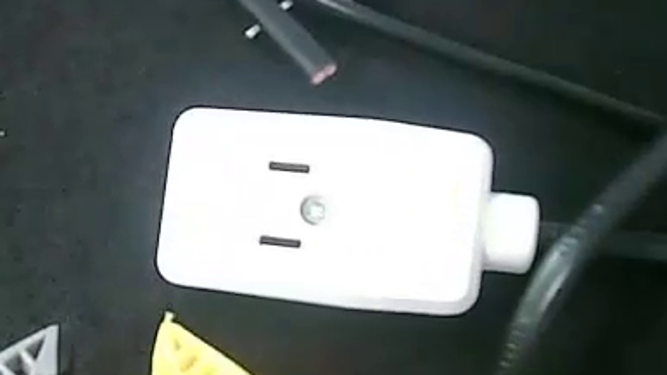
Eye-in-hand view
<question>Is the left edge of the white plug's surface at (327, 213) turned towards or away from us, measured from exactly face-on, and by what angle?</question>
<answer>0 degrees</answer>
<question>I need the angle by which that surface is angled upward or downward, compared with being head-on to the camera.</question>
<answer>10 degrees up</answer>
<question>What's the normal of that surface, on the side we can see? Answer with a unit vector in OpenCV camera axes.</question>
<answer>(0.01, -0.20, -0.98)</answer>
